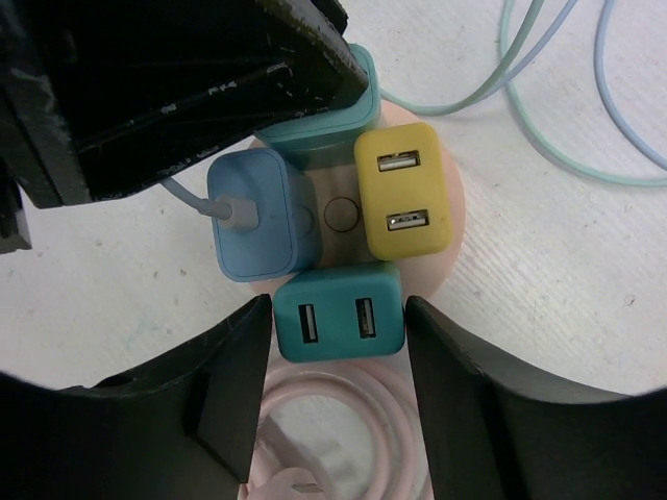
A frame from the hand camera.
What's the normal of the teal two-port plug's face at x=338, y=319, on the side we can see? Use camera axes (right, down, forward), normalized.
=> [-0.10, 0.05, -0.99]
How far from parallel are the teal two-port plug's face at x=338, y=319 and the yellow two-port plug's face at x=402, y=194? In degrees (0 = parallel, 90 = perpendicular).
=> 4°
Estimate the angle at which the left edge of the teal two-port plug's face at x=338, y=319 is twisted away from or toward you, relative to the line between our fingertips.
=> away from me by 4°
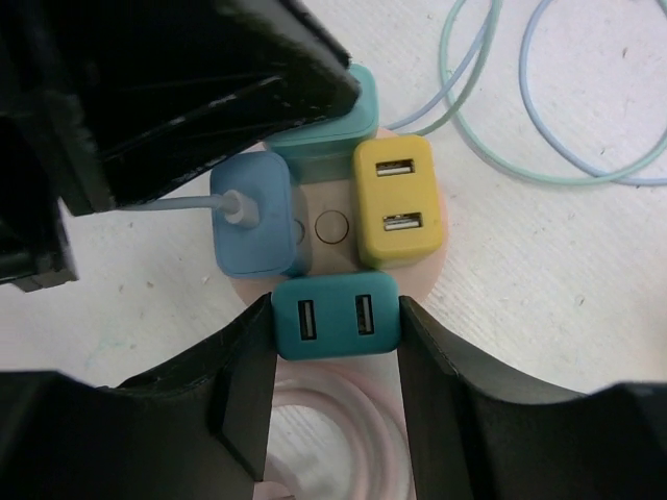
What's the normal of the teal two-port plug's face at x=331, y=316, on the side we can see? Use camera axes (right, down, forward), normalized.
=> [-0.05, -0.10, -0.99]
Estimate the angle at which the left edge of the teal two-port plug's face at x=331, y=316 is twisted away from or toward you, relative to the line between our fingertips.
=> away from me by 1°
